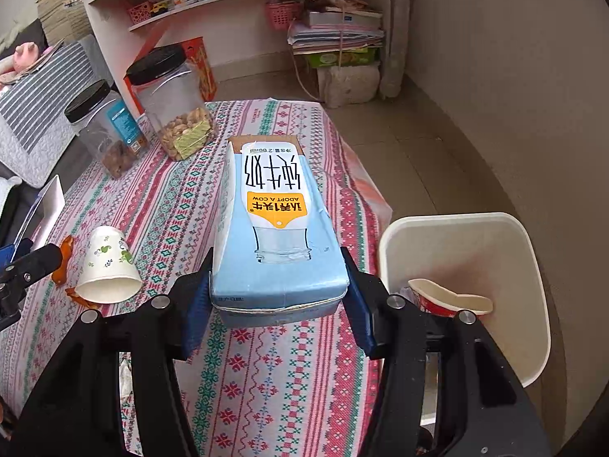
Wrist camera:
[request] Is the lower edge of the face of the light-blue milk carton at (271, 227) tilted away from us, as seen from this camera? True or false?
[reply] False
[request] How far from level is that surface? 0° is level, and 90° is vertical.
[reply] 16°
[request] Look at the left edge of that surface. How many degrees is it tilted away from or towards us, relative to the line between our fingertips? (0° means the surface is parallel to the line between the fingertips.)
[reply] 4° towards
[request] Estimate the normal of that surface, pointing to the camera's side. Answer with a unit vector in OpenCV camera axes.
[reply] (0.14, -0.63, -0.76)
